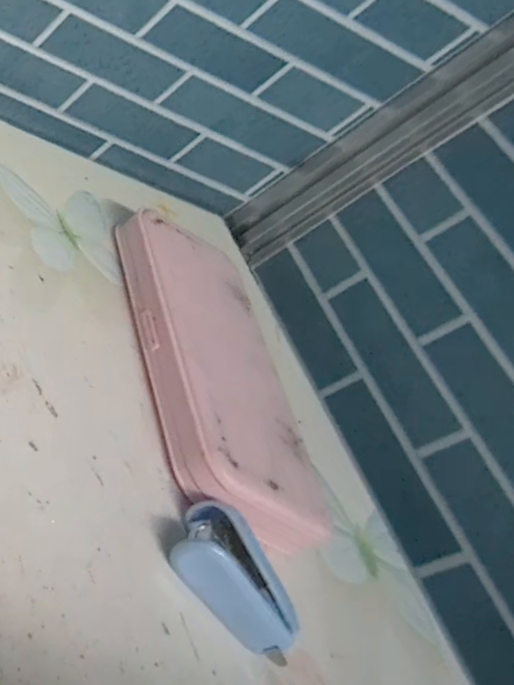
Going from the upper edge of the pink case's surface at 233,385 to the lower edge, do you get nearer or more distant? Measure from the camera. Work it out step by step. Normal (right, down, forward): [0.74, -0.53, -0.41]
Result: nearer
